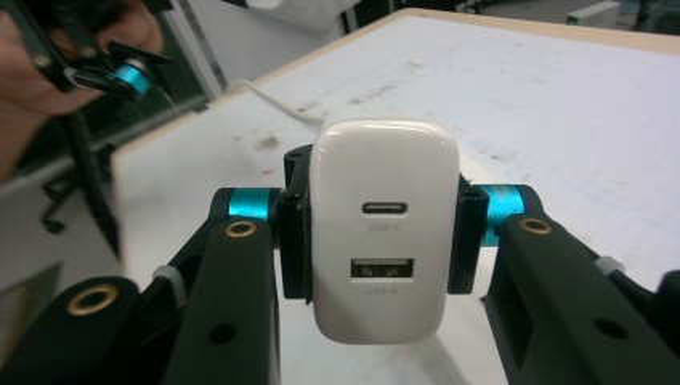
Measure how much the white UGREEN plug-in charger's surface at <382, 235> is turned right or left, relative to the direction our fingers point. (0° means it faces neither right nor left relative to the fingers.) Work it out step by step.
Normal (right, down, forward): x=-0.04, y=0.25, z=-0.97
Fingers: x=-0.01, y=-0.31, z=0.95
Result: left by 2°
